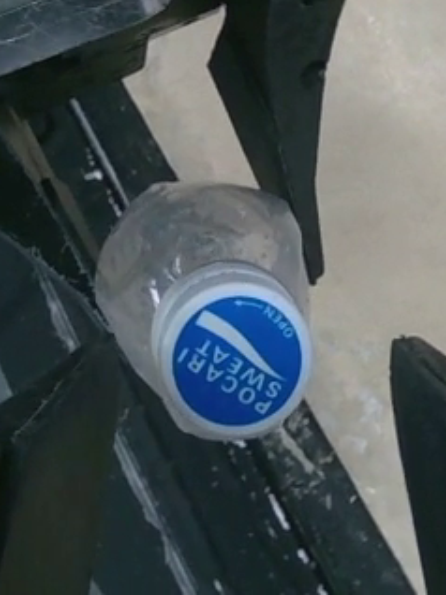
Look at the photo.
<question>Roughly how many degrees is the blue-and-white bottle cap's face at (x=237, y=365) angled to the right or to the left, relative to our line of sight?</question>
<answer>Right by 4°</answer>
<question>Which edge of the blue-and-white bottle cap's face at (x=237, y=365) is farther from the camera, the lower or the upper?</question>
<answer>Lower</answer>
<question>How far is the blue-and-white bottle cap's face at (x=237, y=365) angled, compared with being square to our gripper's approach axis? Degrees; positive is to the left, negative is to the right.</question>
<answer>-7</answer>
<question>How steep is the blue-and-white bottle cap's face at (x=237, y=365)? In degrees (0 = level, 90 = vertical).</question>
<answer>25°</answer>
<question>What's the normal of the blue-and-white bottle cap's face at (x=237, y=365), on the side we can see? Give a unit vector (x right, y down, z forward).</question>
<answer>(0.05, 0.13, -0.99)</answer>
